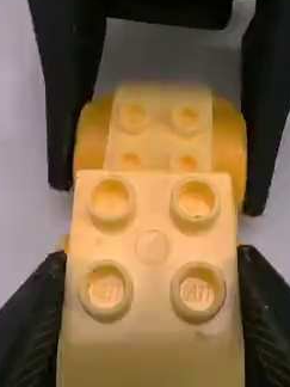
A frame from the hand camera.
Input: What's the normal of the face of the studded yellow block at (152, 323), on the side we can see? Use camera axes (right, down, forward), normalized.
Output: (-0.01, -0.29, -0.96)
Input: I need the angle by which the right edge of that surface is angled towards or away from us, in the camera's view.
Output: 0 degrees
